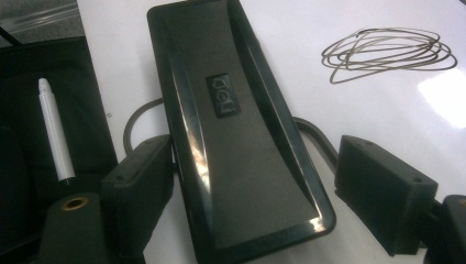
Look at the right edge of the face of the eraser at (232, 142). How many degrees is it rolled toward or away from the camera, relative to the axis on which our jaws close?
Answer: 0 degrees
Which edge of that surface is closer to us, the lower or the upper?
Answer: Lower
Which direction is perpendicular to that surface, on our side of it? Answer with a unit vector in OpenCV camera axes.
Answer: x=0.01, y=-0.41, z=-0.91
